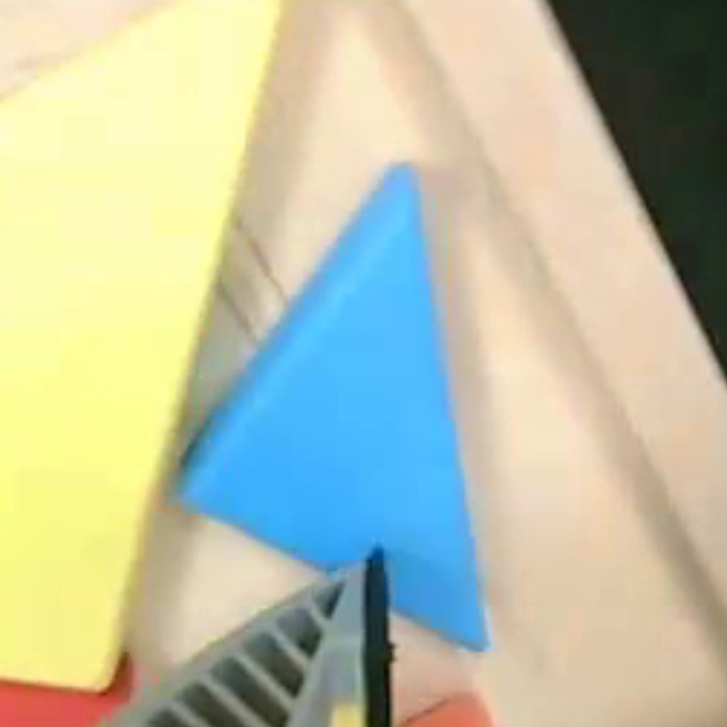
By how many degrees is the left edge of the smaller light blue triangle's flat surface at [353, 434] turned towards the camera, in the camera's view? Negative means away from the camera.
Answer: 8
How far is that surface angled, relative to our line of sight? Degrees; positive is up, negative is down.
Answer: -28
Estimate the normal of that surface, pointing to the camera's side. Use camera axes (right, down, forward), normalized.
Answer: (0.13, 0.41, -0.90)
